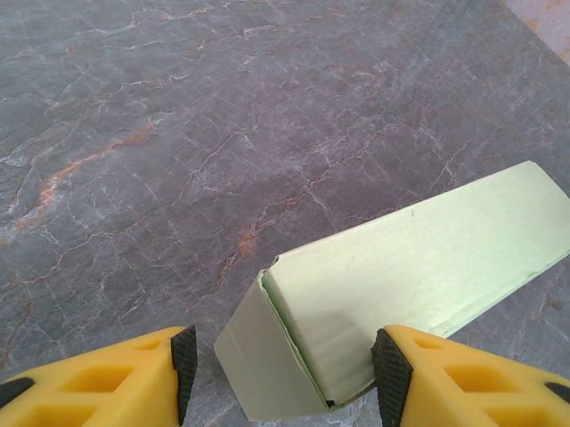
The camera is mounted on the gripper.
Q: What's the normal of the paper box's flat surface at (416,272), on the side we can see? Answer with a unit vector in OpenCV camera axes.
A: (0.30, -0.46, -0.83)
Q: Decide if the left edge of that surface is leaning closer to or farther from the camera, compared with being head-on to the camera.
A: closer
